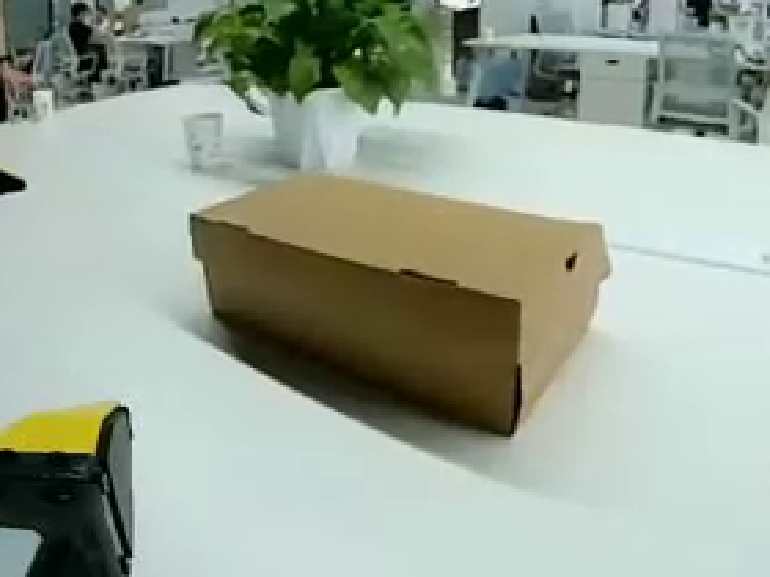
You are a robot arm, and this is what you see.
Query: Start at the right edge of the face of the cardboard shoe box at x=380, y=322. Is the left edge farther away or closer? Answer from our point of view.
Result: farther away
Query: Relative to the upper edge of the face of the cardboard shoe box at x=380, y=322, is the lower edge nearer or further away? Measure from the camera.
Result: further away
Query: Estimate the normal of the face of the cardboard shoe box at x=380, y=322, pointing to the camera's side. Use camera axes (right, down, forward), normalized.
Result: (-0.58, 0.43, -0.69)
